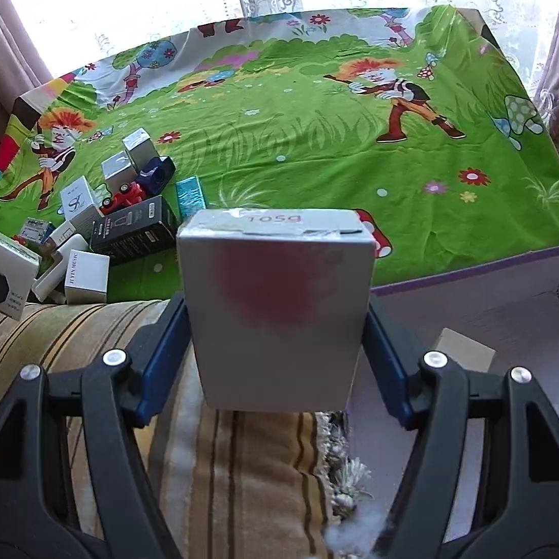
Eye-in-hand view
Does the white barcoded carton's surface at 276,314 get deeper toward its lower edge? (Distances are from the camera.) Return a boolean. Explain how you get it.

Normal (right, down, forward): (-0.02, 0.49, -0.87)
Result: true

